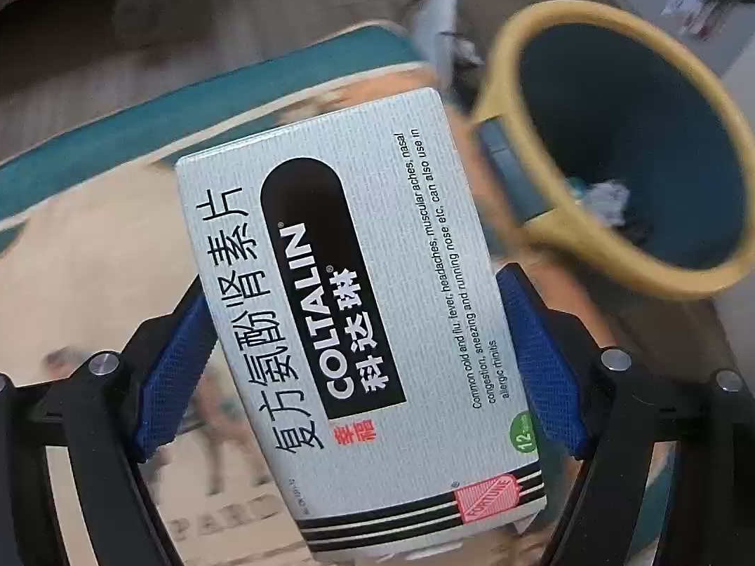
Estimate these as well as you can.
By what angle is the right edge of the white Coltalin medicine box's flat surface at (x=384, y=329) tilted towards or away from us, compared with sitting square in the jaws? away by 4 degrees
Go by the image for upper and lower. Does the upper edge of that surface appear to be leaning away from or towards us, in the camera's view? towards
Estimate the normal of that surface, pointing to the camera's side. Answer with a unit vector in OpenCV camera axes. (0.11, 0.10, -0.99)
